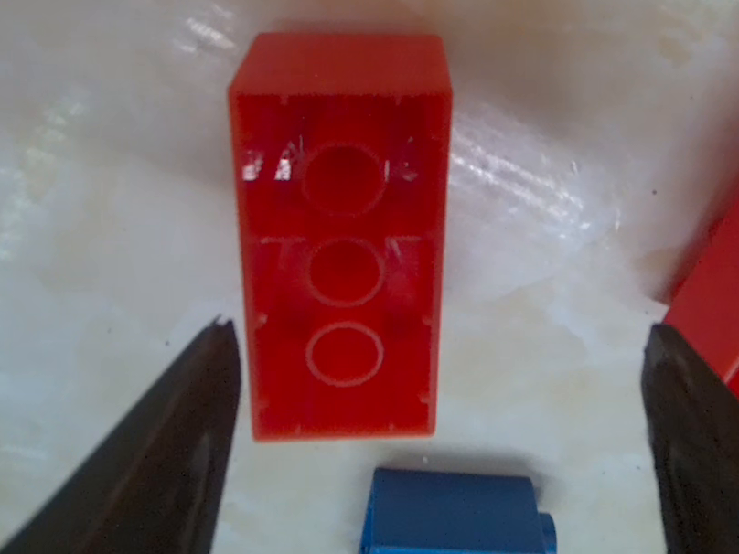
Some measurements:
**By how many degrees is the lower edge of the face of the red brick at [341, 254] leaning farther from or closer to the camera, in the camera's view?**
41° farther

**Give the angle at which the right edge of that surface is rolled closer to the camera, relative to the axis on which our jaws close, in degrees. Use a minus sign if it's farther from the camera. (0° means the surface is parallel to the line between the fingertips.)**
-6

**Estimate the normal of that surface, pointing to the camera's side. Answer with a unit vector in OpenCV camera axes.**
(0.02, 0.68, -0.74)

